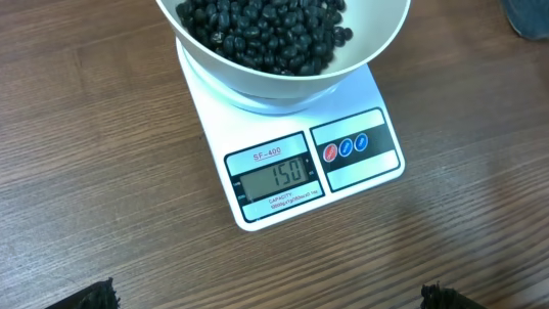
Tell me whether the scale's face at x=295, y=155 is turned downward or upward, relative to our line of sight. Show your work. Normal (right, down, forward): [0.17, -0.18, -0.97]
Result: upward
